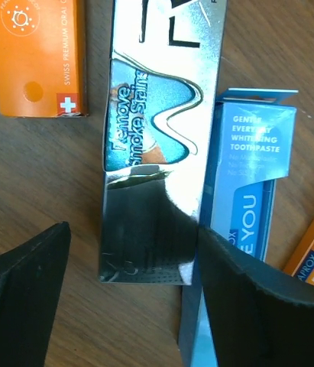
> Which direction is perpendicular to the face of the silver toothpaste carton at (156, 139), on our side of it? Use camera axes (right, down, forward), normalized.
(0.09, 0.20, -0.98)
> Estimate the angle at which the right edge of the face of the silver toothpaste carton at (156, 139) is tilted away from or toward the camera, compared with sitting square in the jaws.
2 deg away.
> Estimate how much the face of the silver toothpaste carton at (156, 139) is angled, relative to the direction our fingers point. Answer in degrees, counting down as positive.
-36
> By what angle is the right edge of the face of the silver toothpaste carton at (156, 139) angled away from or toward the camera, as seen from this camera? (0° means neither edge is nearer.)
5 deg away.
